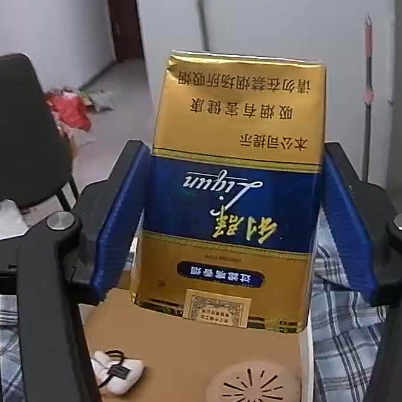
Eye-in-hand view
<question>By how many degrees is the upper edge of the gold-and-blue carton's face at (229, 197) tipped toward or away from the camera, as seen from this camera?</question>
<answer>1° toward.</answer>
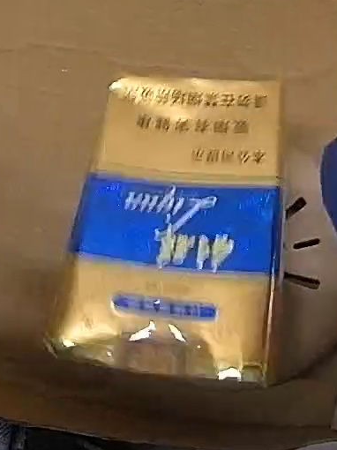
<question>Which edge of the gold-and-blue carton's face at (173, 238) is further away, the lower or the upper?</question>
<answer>Upper.</answer>
